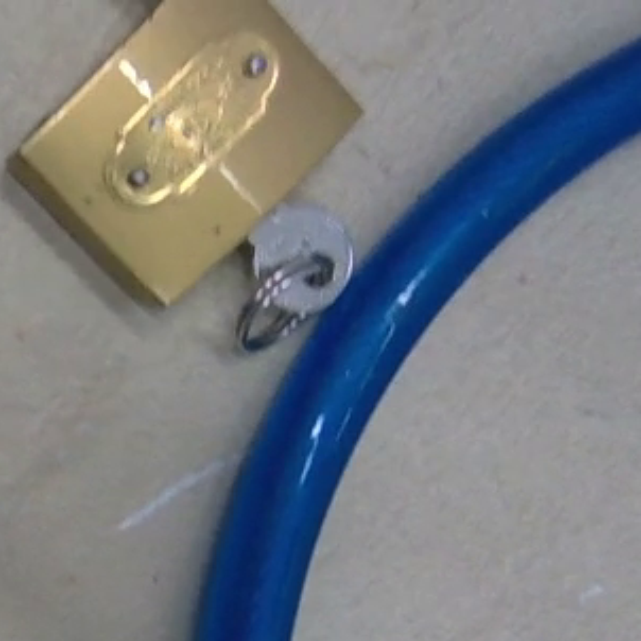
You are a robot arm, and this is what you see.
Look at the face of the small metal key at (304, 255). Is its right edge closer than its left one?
No.
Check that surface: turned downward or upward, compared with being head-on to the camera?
Up.
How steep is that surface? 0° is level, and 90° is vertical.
9 deg.
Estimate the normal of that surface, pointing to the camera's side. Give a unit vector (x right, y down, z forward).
x=0.56, y=-0.10, z=-0.82
